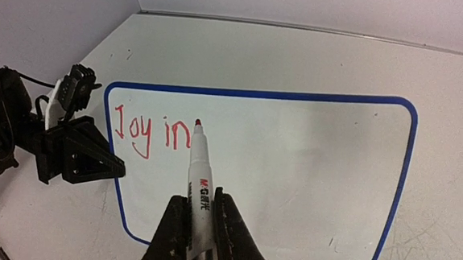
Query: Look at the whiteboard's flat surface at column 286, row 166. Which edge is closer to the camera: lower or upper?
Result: upper
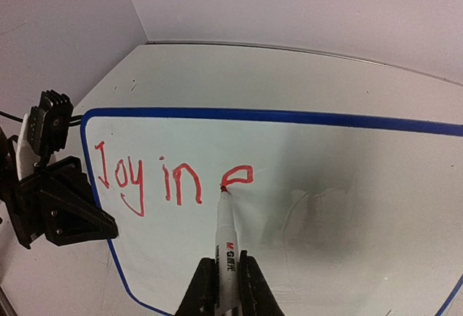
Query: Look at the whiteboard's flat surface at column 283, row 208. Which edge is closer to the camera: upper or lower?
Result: upper
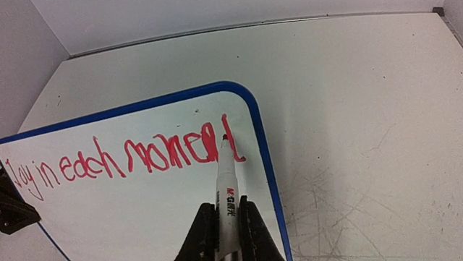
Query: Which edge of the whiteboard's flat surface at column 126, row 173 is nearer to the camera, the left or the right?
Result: right
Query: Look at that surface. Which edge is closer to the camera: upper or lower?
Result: upper
